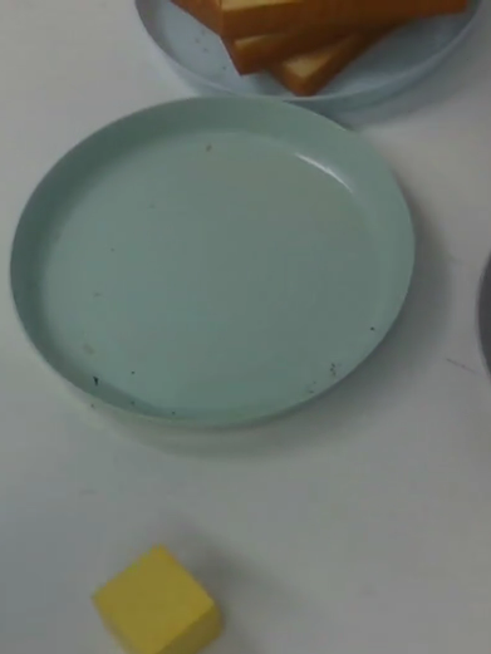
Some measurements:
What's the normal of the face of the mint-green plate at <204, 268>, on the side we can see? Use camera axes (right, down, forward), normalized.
x=-0.01, y=-0.55, z=-0.83
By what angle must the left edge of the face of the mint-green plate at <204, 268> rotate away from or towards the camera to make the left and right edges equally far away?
turn it 3° towards the camera
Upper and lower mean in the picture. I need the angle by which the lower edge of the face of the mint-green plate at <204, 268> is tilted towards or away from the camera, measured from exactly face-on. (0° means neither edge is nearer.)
36° towards the camera
